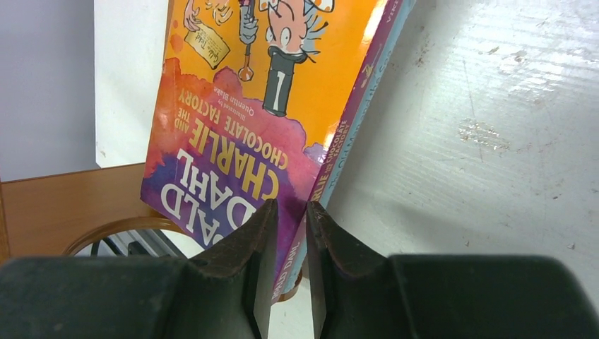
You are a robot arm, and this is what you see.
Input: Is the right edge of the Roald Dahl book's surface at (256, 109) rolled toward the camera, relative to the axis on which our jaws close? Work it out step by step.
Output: Normal (right, down, forward): (-0.56, 0.17, -0.81)
Line between the fingertips: (1.00, 0.00, 0.01)
Result: yes
